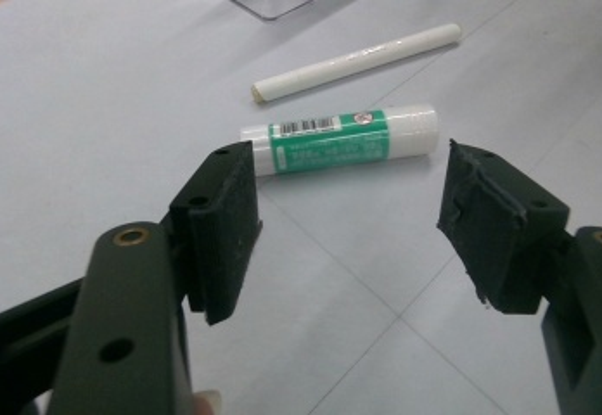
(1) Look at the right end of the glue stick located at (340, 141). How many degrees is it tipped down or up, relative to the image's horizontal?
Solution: 8 deg up.
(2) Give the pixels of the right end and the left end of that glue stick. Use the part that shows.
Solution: (439, 126) and (244, 155)
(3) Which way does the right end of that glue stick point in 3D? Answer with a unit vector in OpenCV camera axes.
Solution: (0.99, -0.15, -0.02)
